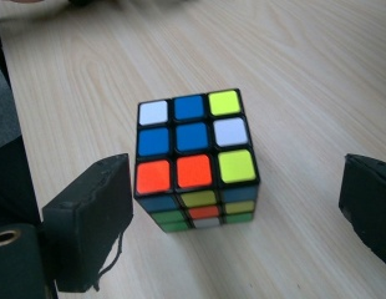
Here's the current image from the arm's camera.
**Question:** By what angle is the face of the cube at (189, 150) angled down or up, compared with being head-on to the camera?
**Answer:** up by 33°

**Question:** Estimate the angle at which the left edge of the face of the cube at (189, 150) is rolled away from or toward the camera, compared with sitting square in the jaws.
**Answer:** away by 7°

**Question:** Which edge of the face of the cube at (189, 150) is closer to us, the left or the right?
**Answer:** right

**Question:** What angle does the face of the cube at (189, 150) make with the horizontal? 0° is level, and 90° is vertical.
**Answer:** 2°

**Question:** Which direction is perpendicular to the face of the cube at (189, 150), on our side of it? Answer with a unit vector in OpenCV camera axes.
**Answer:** (-0.17, -0.53, -0.83)

